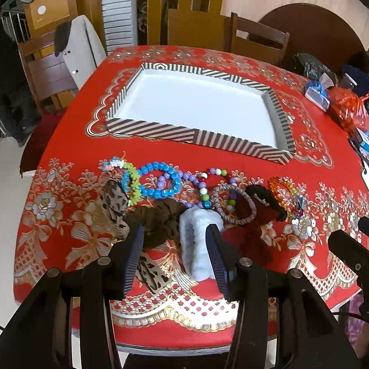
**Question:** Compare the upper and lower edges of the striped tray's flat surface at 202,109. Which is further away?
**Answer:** the upper edge

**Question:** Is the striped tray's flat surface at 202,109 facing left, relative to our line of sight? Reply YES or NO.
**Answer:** NO

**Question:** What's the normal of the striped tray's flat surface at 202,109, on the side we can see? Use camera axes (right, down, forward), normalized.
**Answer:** (0.11, -0.45, -0.89)

